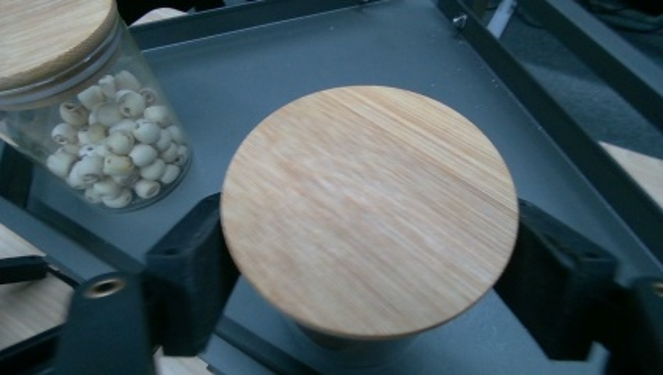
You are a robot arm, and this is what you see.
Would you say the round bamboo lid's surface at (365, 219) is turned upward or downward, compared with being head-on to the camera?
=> up
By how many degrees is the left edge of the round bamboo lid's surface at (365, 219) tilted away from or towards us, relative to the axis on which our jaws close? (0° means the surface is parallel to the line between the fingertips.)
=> 1° away
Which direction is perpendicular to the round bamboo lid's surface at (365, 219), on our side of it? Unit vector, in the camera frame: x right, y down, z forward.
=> [0.00, -0.54, -0.84]
